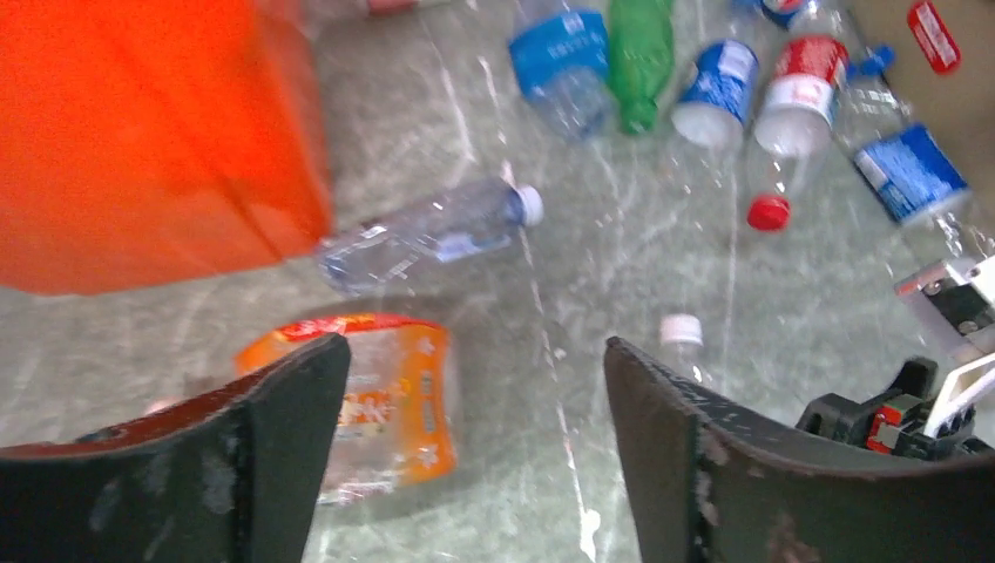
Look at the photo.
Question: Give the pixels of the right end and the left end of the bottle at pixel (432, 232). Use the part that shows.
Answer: (539, 193) and (322, 273)

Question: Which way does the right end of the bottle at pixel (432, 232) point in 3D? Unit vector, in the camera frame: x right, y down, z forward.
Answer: (0.91, -0.36, 0.21)

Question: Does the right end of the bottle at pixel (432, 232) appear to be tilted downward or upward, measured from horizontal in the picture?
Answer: upward

